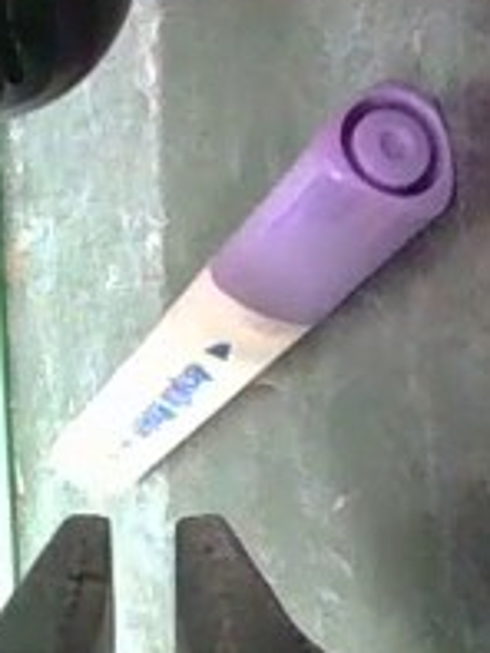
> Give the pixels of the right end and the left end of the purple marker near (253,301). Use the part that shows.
(441,114) and (70,484)
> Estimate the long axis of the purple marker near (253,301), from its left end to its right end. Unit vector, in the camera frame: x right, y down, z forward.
(0.31, -0.30, -0.90)
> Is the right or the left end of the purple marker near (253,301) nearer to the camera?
The right end.
